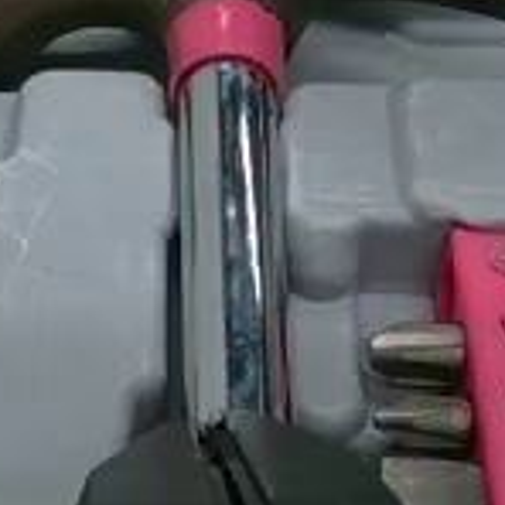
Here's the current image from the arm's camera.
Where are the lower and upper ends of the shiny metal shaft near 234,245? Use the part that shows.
239,427 and 227,60
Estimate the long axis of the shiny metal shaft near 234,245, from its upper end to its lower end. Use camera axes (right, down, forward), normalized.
[0.04, 0.76, -0.64]
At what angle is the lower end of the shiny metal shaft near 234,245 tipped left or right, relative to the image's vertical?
Right by 2 deg
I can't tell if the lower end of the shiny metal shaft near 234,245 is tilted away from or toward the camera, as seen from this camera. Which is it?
Toward the camera
